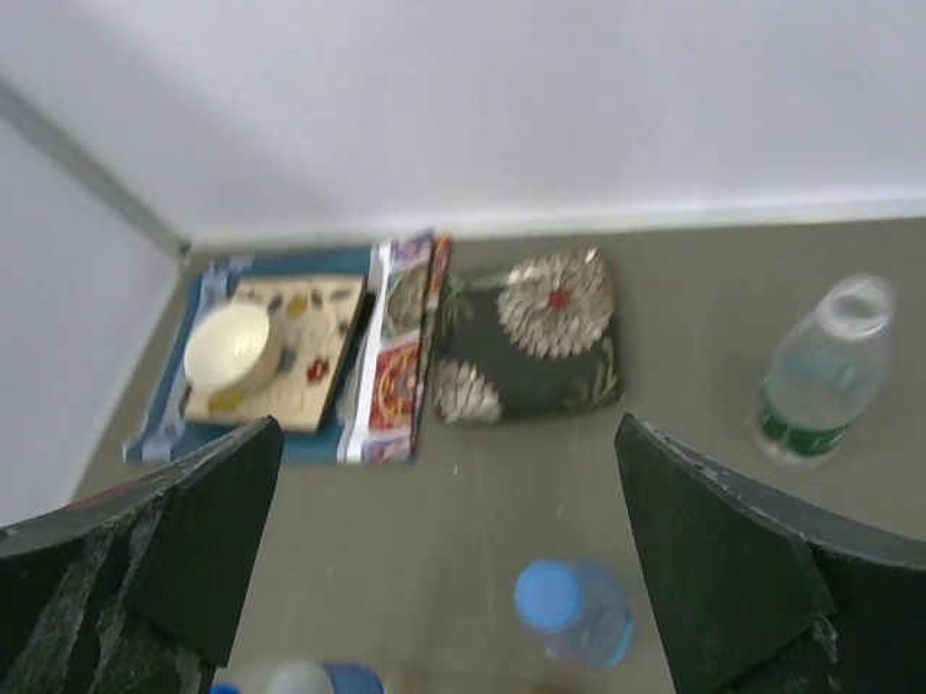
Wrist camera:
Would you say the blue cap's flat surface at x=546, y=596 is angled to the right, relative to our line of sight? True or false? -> False.
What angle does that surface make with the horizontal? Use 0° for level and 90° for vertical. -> 2°.
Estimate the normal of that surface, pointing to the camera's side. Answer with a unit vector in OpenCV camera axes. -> [-0.35, -0.47, -0.81]
